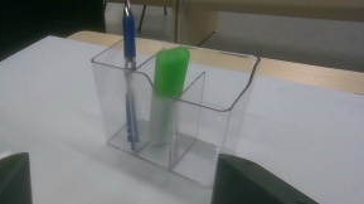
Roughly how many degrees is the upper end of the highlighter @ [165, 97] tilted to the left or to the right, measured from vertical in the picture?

right by 12 degrees

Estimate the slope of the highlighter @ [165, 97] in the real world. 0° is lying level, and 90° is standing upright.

81 degrees

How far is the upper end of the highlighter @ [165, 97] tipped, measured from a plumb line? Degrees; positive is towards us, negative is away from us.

1

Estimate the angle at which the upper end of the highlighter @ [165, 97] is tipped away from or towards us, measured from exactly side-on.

towards by 35 degrees

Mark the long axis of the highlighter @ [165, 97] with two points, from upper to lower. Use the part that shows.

[176, 46] and [155, 145]

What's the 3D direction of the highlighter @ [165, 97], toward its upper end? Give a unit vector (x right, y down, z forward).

x=0.19, y=-0.81, z=-0.55

